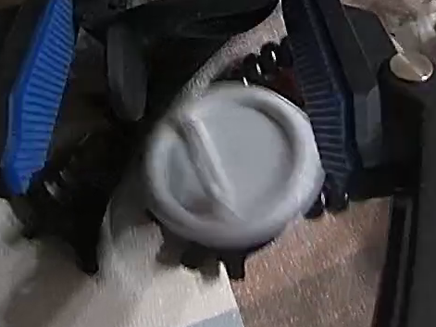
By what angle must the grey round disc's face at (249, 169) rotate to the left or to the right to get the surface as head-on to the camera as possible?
turn it to the left by 4°

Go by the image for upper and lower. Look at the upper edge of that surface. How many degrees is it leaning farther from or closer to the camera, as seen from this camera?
farther from the camera by 16°

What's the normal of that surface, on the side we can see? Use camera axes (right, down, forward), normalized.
[0.02, -0.29, -0.96]

